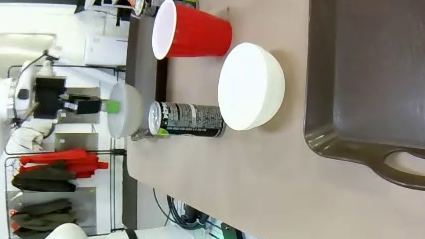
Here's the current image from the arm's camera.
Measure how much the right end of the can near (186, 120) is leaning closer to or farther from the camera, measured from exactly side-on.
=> Farther by 23 degrees.
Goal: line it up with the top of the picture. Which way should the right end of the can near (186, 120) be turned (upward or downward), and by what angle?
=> 0 degrees.
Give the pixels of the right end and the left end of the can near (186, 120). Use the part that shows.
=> (224, 120) and (148, 120)
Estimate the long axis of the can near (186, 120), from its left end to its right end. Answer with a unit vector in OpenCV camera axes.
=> (0.89, 0.01, 0.46)
